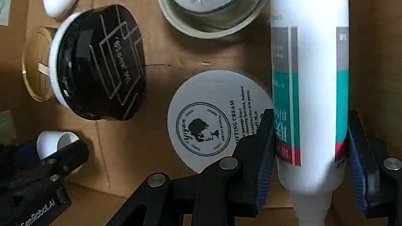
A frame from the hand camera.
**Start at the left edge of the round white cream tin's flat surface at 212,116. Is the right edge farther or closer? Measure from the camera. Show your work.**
Normal (right, down, forward): x=-0.26, y=0.23, z=-0.94
Result: closer

